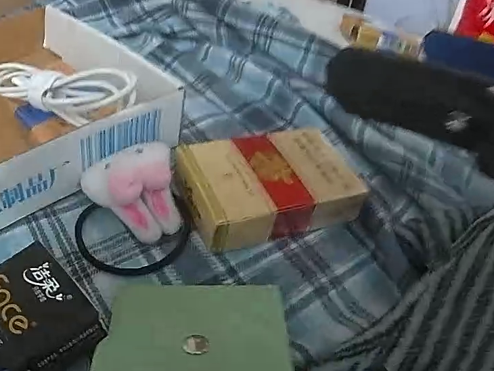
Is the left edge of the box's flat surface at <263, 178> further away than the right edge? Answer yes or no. no
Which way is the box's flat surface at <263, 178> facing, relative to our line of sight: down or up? up
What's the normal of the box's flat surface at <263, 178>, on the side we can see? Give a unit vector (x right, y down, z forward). (0.18, -0.71, -0.68)
